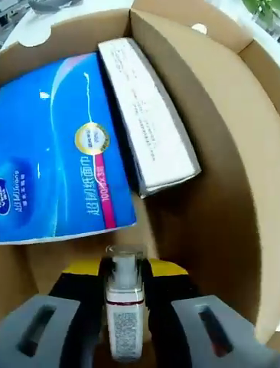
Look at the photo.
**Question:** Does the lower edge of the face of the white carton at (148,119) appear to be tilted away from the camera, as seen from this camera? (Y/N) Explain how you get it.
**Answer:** Normal (right, down, forward): (0.03, -0.16, -0.99)
Result: N

